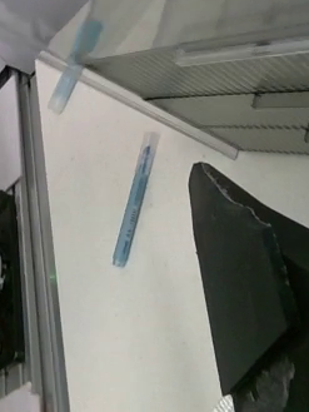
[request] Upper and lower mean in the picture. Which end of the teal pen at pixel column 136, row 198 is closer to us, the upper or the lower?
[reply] the lower end
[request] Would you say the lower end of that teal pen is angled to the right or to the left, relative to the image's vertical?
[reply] to the left
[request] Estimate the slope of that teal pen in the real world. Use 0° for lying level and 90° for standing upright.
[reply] 1°
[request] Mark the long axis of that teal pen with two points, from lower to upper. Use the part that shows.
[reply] column 118, row 266 and column 153, row 132
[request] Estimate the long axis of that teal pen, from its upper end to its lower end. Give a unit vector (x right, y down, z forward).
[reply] (-0.24, 0.96, -0.14)
